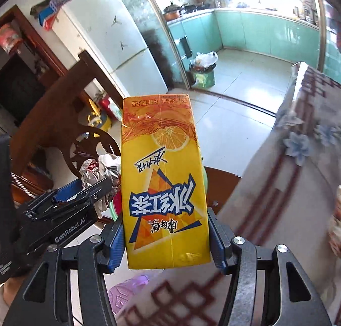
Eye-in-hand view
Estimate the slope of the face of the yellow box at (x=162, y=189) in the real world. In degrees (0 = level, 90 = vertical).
27 deg.
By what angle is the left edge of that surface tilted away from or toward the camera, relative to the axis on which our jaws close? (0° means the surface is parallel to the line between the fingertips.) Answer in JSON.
{"direction": "none", "degrees": 0}
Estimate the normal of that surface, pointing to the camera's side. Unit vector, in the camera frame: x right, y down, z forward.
[0.03, -0.30, -0.95]
